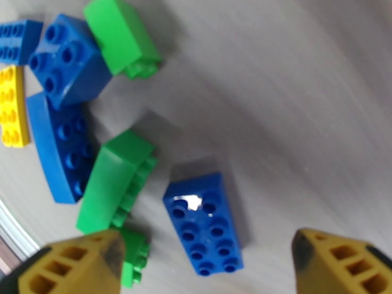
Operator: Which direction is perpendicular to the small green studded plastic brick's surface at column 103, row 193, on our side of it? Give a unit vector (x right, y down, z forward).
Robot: (-0.09, 0.30, -0.95)
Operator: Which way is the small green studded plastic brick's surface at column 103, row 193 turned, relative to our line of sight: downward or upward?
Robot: Downward.
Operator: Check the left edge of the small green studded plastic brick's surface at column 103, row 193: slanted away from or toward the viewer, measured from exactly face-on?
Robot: Away from the viewer.
